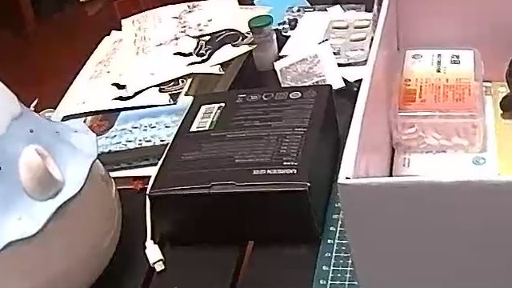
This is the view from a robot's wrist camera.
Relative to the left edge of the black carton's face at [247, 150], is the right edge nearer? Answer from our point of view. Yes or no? yes
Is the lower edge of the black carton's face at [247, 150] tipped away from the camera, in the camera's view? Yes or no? no
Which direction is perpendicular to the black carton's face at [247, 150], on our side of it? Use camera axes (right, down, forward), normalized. (-0.23, -0.78, -0.59)
